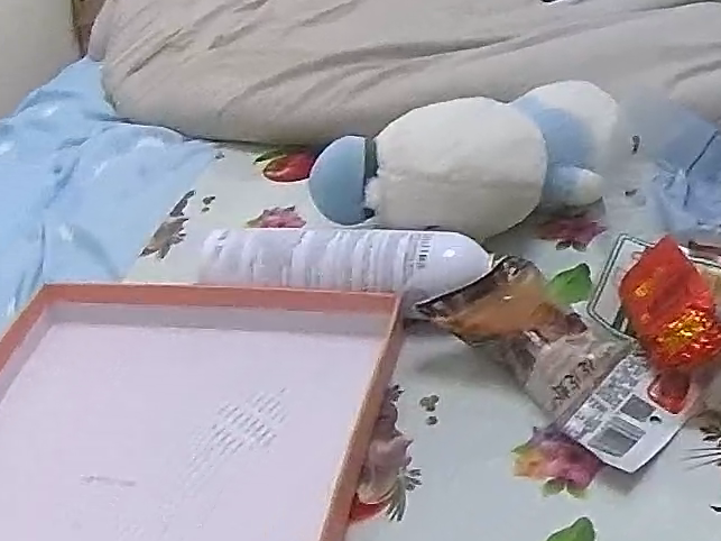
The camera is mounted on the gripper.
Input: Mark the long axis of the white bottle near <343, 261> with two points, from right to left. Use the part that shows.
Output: <492, 270> and <196, 254>
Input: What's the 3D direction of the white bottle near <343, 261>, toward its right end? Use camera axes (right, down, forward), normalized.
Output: (0.96, 0.07, -0.28)
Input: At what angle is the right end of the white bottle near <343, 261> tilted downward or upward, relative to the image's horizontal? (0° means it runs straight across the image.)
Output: Down by 3 degrees.
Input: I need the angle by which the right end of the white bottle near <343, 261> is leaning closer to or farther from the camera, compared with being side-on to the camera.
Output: Closer by 18 degrees.
